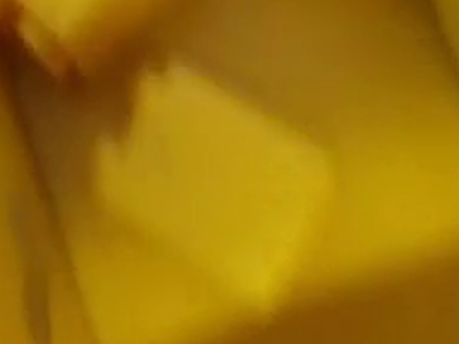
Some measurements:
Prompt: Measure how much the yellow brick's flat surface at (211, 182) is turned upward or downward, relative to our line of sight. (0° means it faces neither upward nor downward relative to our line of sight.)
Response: Up by 8°.

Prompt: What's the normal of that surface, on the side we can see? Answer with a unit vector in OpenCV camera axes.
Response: (-0.09, -0.15, -0.98)

